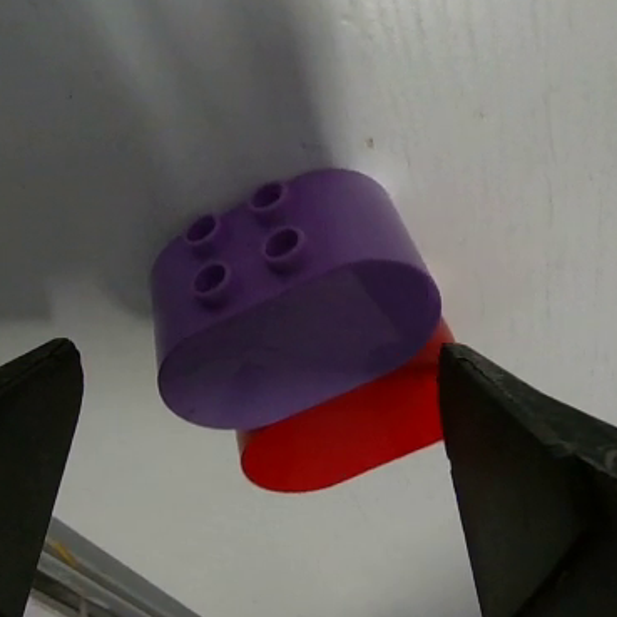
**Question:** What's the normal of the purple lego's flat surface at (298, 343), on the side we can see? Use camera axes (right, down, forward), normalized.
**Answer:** [0.21, 0.71, -0.67]

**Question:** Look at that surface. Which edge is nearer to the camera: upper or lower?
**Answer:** upper

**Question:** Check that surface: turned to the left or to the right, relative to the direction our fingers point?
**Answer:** right

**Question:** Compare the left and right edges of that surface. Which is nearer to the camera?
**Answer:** left

